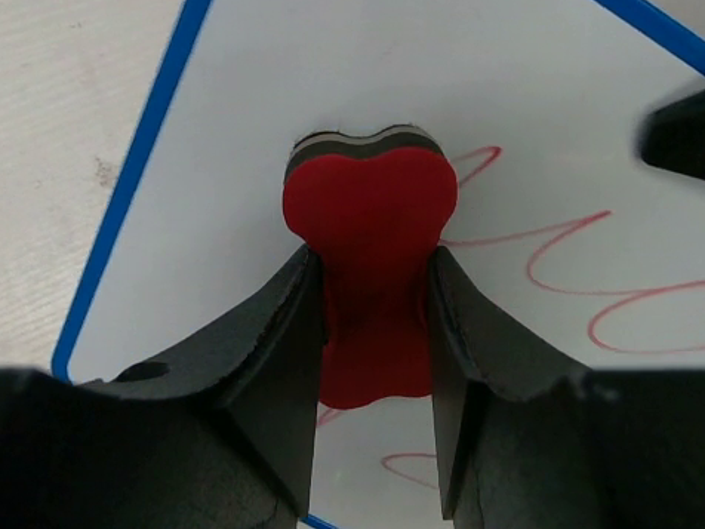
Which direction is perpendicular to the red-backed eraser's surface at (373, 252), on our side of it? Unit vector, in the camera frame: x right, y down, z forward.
[-0.01, 0.50, -0.87]

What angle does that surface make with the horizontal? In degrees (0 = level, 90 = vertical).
31 degrees

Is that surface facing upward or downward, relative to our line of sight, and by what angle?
Downward by 29 degrees

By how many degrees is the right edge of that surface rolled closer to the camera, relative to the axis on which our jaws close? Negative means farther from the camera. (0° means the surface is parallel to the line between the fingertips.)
-4

